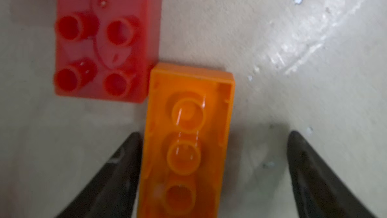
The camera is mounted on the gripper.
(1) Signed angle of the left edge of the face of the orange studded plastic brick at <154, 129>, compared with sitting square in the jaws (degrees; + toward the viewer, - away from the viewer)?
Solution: -1
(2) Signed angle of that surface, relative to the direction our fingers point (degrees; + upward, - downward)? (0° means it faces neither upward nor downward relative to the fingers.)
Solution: 27
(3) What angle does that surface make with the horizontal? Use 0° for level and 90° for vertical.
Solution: 5 deg.
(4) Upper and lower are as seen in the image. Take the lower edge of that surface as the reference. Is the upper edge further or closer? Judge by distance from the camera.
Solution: Closer.
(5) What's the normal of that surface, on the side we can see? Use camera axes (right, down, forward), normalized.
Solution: x=-0.09, y=0.36, z=-0.93
